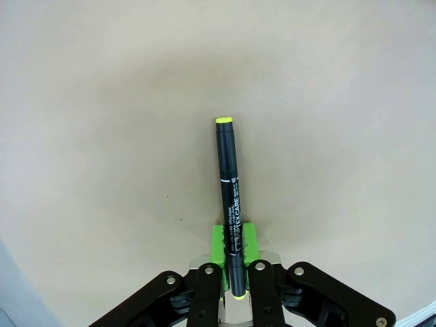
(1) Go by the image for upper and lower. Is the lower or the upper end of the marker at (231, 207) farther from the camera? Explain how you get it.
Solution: Ends: upper (223, 117); lower (238, 298)
Axis, lower to upper (right, down, forward): (-0.09, -0.99, -0.12)
Result: the lower end
